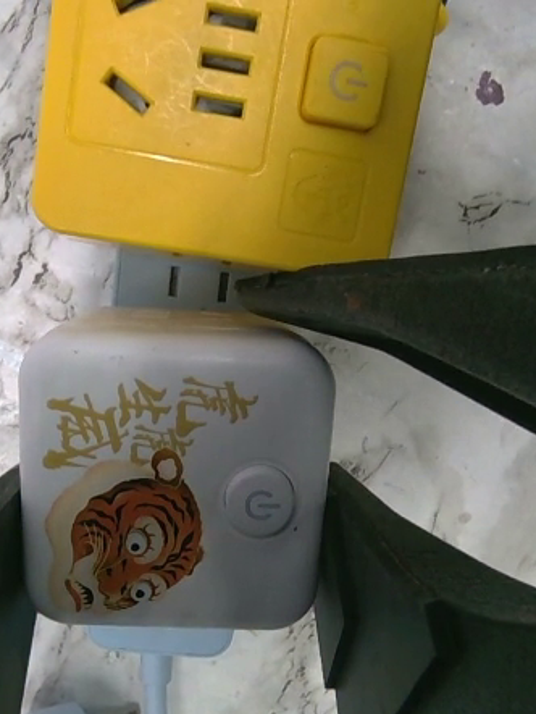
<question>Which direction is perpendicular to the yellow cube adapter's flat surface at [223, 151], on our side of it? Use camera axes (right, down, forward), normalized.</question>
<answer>x=0.10, y=0.17, z=-0.98</answer>
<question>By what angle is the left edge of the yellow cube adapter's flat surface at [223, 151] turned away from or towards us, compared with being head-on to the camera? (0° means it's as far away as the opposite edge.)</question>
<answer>Towards us by 2°.</answer>
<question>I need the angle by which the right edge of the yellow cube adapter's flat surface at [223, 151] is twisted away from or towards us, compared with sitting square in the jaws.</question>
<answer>Away from us by 1°.</answer>
